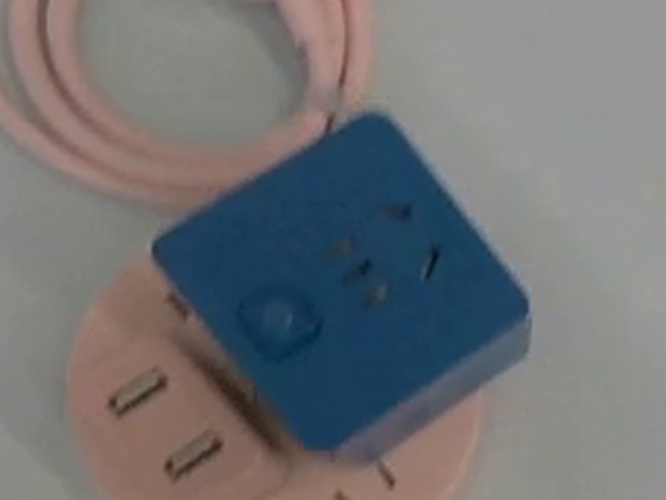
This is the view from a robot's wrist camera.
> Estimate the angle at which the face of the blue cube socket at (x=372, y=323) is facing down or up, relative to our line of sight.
up by 11 deg
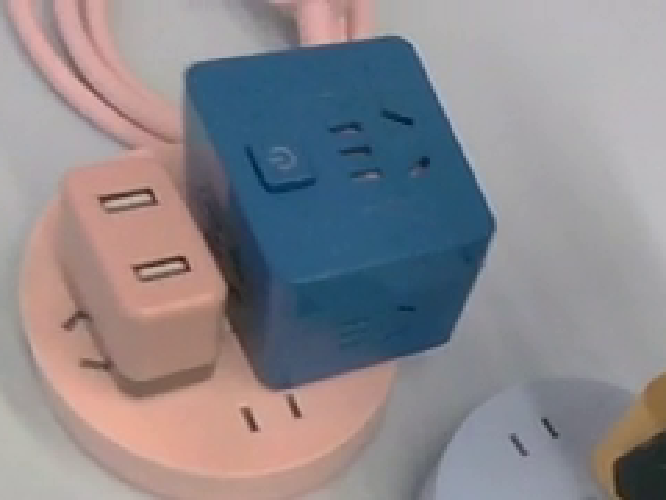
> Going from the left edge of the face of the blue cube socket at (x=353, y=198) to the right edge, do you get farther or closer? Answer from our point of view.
farther
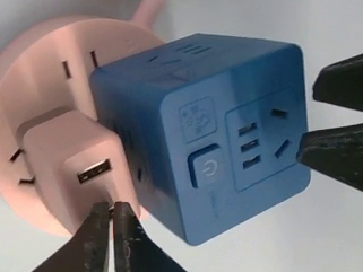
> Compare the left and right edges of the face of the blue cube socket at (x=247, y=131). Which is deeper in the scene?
right
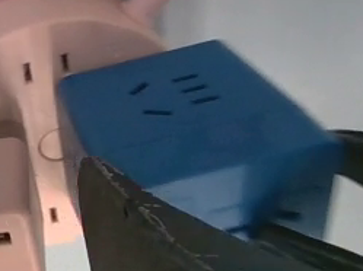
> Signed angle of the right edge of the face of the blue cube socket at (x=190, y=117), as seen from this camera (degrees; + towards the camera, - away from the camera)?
-4
